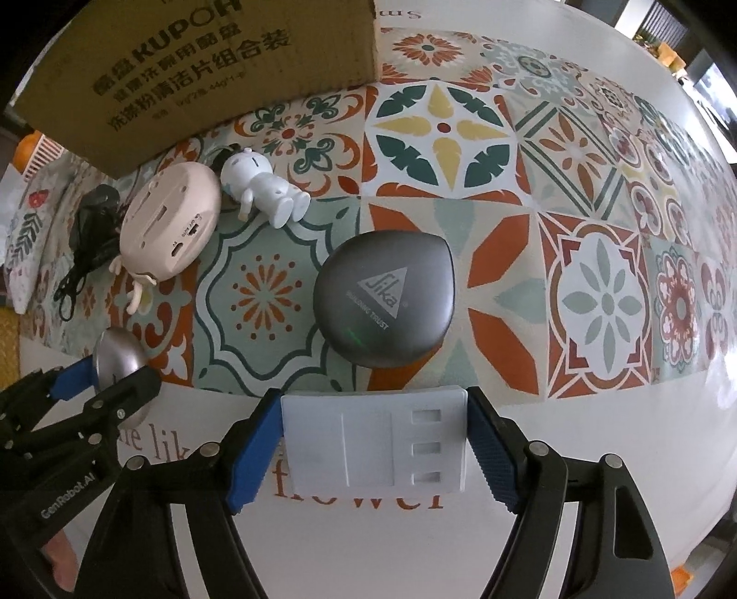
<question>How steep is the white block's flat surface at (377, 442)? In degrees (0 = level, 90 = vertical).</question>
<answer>2°</answer>
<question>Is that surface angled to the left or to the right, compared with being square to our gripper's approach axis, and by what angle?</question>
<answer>3° to the left</answer>
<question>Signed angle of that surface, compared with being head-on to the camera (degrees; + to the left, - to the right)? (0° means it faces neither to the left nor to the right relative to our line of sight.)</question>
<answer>2</answer>
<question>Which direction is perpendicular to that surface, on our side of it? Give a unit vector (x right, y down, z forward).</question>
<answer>[-0.06, -0.12, -0.99]</answer>
